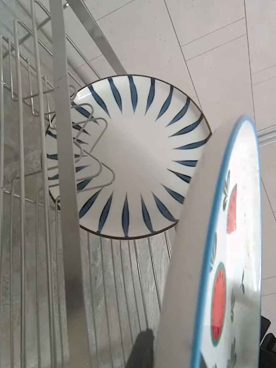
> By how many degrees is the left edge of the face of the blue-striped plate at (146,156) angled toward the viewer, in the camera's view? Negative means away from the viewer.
-2
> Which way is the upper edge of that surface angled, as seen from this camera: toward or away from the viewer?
Away.
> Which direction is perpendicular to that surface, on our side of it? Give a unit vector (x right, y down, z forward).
x=-0.05, y=-0.37, z=-0.93
